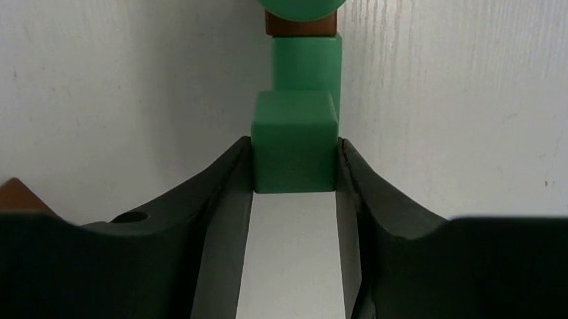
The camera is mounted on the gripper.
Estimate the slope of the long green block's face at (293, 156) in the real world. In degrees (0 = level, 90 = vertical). 4 degrees.
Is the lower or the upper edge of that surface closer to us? The upper edge.
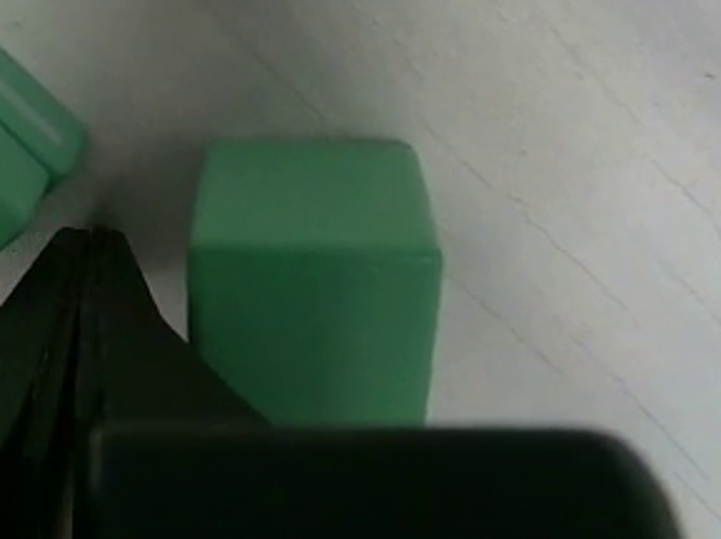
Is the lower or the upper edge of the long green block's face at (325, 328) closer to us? The upper edge.
